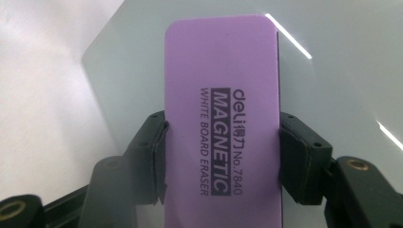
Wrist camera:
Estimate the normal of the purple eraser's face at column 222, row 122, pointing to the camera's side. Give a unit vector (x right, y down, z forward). [-0.13, -0.01, -0.99]
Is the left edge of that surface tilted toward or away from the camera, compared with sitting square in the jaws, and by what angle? 8° away
